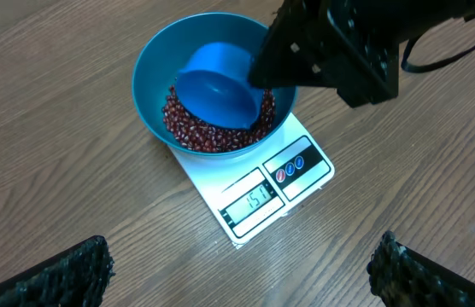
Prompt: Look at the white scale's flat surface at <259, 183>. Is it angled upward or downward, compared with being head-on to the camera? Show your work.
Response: Normal (right, down, forward): (0.05, -0.26, -0.97)
Result: up

